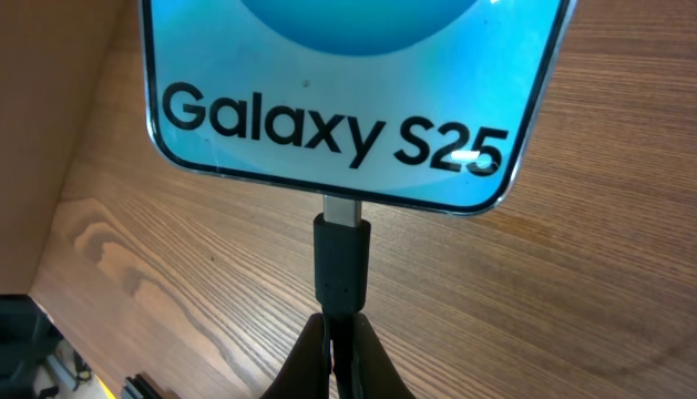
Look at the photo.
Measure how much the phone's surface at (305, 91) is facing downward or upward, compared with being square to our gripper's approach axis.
4 degrees up
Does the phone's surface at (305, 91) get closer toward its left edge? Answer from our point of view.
no
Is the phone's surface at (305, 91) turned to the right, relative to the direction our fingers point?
no
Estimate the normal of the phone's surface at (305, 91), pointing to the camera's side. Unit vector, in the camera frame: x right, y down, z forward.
[-0.14, 0.35, -0.93]
